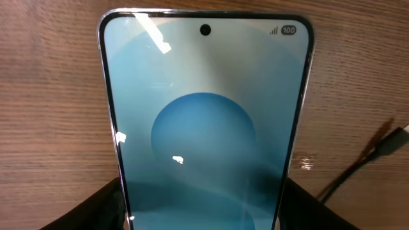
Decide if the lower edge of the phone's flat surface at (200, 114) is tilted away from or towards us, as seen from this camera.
Away
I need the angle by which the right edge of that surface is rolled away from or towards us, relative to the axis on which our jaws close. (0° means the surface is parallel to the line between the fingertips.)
Away by 1 degree
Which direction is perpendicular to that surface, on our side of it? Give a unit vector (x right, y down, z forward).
x=0.00, y=0.35, z=-0.94
